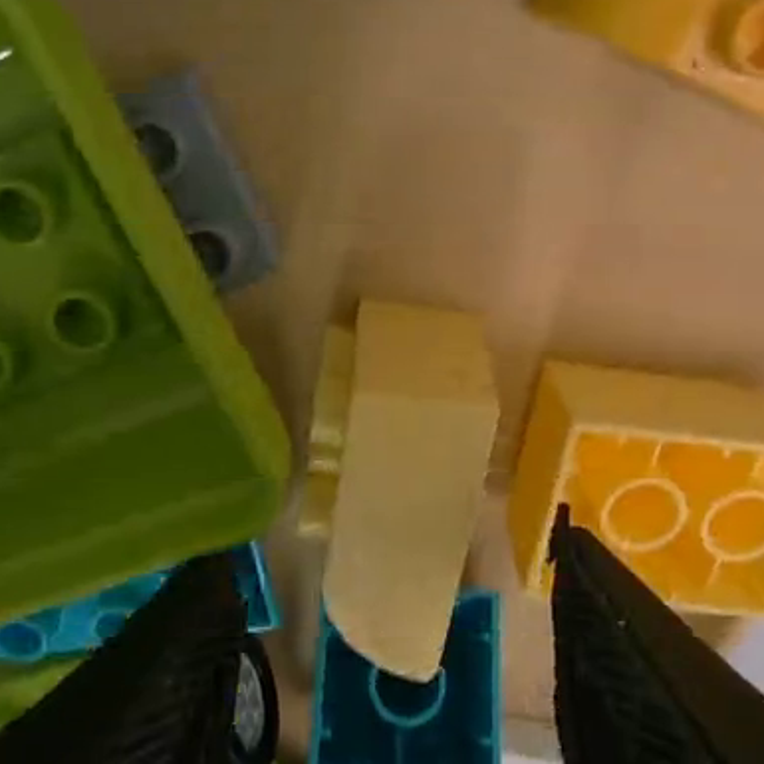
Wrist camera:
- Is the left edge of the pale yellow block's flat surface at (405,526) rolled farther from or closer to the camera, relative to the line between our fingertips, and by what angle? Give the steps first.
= Normal (right, down, forward): x=0.00, y=0.46, z=-0.89
Line between the fingertips: x=1.00, y=-0.01, z=-0.02
Result: closer by 1°
